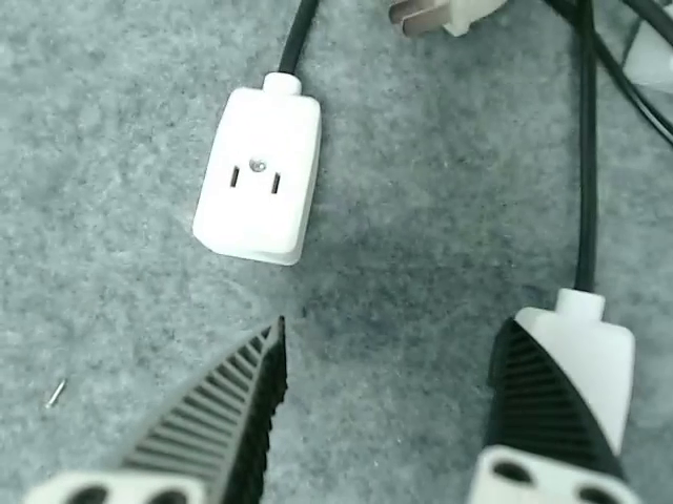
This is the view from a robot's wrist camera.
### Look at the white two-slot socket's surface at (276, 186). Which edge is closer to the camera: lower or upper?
Lower

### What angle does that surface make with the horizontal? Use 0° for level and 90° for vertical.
9 degrees

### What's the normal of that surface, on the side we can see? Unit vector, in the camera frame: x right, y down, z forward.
[0.00, -0.22, -0.98]

